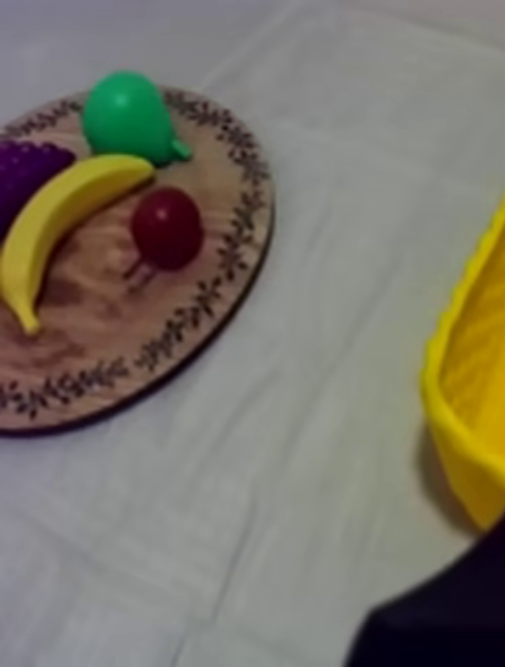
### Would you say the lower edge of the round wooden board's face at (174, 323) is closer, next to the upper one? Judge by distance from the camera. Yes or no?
yes

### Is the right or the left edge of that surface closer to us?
right

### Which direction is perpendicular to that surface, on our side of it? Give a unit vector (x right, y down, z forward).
[-0.22, -0.58, -0.79]

